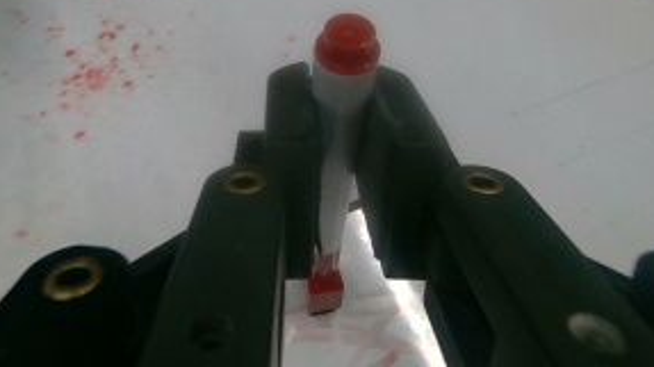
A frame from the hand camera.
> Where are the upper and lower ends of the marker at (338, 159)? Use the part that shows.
(348, 14) and (326, 315)
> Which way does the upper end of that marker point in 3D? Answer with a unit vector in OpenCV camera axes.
(0.04, -0.65, -0.76)
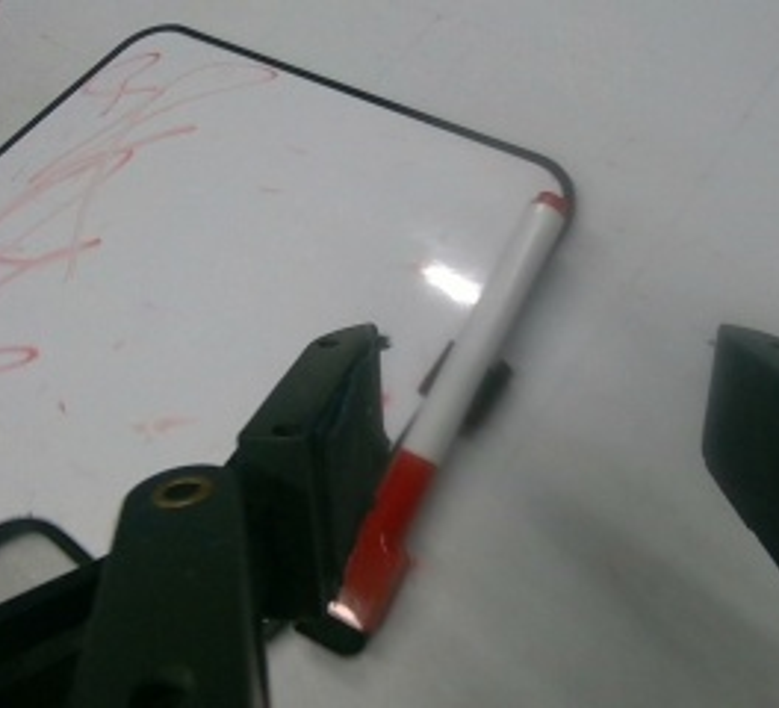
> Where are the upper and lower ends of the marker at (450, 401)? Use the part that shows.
(554, 193) and (339, 622)
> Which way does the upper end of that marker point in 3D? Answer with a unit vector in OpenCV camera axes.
(0.46, -0.83, 0.31)
